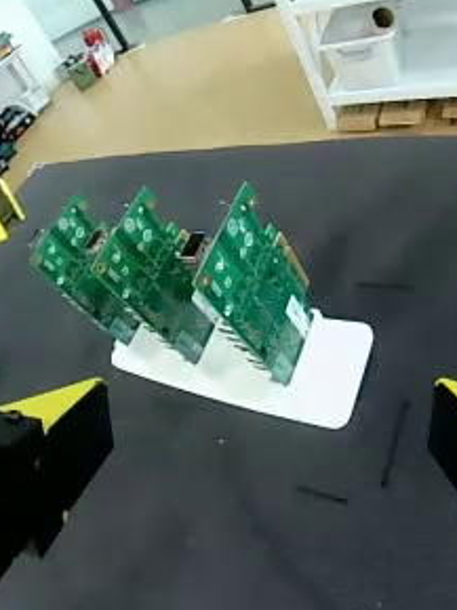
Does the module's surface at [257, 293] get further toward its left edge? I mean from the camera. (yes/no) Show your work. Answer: Normal (right, down, forward): x=0.80, y=0.11, z=-0.58
Result: no
